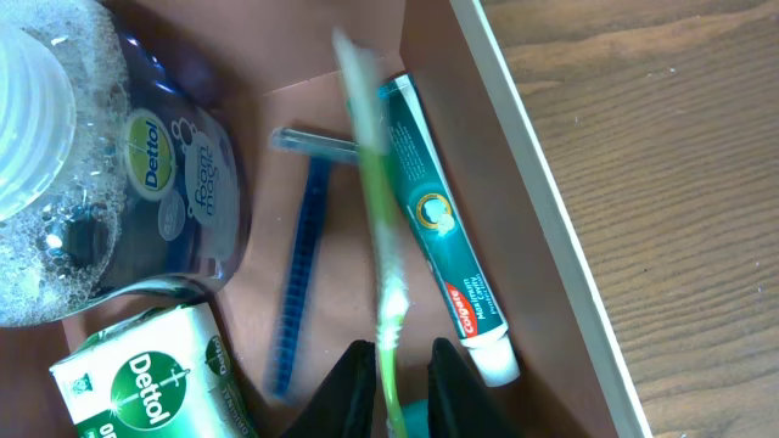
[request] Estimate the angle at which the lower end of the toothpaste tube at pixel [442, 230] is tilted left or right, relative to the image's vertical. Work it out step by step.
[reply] Ends: lower [500, 385]; upper [385, 82]
Result: 21° right
